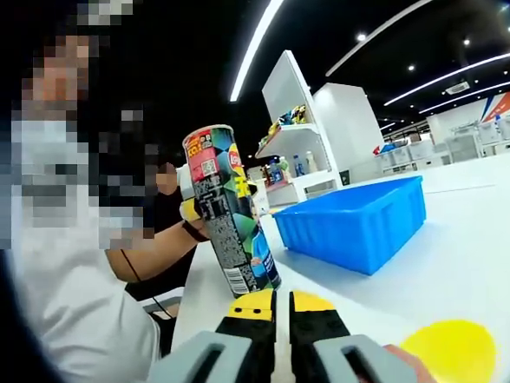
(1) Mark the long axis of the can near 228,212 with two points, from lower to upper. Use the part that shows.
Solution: 259,295 and 206,126
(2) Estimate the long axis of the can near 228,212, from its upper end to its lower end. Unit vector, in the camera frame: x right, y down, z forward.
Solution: (0.29, 0.96, -0.05)
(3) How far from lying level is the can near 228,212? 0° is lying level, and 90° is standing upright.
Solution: 89°.
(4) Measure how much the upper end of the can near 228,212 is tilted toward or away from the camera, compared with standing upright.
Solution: 0°.
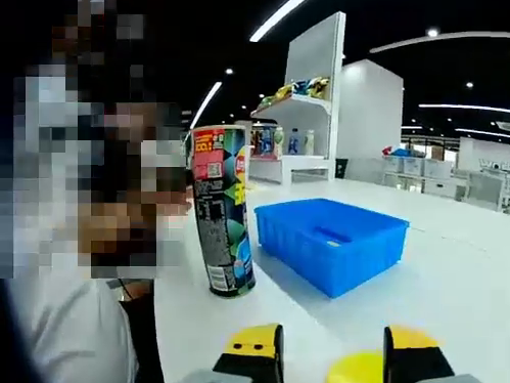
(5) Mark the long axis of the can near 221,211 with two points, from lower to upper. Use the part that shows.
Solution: 236,296 and 217,125
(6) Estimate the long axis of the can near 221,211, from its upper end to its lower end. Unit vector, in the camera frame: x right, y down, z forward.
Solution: (0.06, 0.98, 0.16)
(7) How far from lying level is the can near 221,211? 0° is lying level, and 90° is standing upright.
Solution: 89°.
